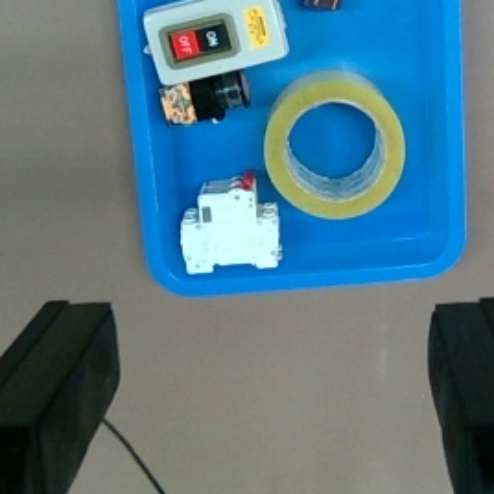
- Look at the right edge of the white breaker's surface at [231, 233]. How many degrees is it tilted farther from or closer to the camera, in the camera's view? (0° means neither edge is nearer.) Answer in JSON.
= {"direction": "closer", "degrees": 2}
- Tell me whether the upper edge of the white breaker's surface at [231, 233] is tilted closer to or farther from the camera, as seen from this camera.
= Closer
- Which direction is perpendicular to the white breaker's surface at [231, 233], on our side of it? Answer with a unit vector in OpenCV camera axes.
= (-0.01, 0.36, -0.93)
